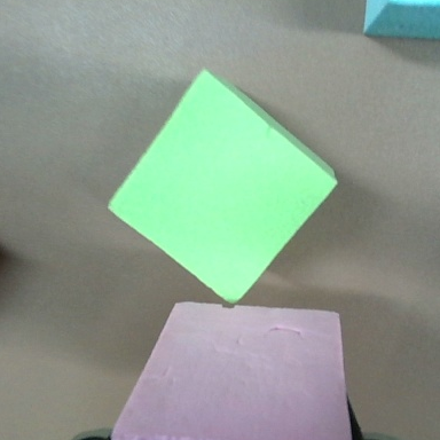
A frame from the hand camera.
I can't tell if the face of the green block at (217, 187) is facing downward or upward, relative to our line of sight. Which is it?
Downward.
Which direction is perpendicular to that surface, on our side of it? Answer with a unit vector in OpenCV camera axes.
[-0.16, 0.21, -0.96]
